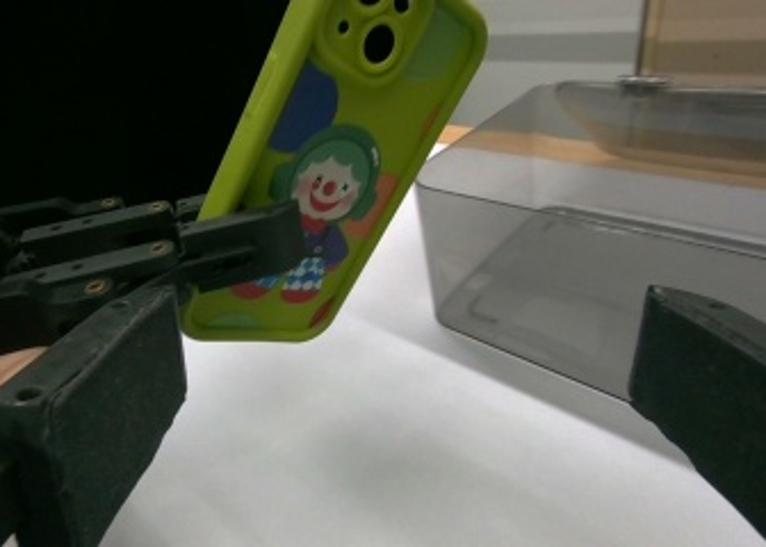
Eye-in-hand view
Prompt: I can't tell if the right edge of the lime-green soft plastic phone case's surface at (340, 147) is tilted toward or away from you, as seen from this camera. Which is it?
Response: away from me

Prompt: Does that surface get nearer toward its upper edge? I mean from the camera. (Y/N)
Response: Y

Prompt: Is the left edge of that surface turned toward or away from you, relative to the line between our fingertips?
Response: toward me

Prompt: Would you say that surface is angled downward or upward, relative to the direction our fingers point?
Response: downward

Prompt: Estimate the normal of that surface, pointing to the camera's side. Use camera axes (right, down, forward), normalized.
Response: [0.54, 0.58, -0.61]

